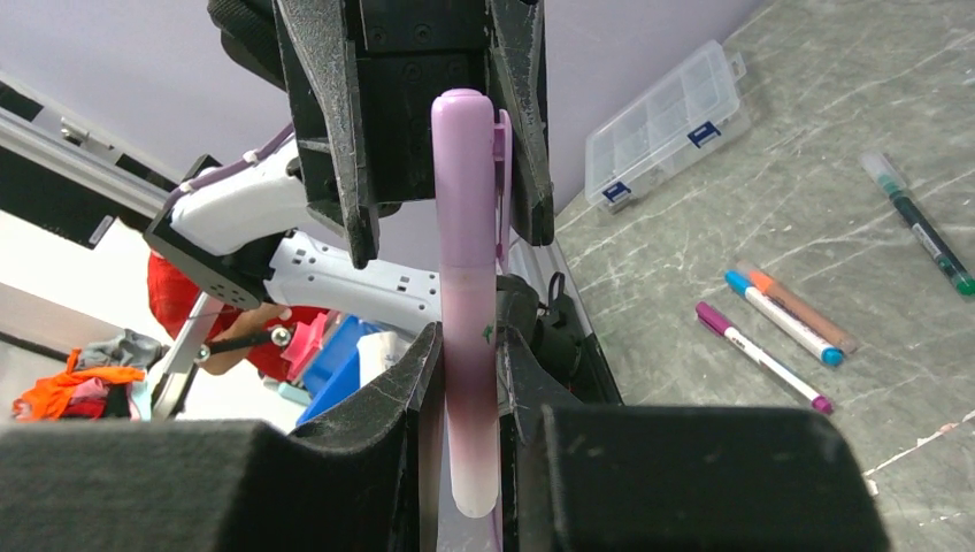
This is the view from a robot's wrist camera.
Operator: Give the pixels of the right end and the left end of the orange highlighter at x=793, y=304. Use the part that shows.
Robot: x=856, y=349 and x=737, y=263
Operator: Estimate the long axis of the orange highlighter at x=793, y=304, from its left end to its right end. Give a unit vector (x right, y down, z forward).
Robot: [0.22, 0.48, -0.85]
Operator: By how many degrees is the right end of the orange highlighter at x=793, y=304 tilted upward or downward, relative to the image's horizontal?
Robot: 36 degrees down.
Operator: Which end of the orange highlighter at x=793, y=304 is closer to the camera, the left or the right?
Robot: Right.
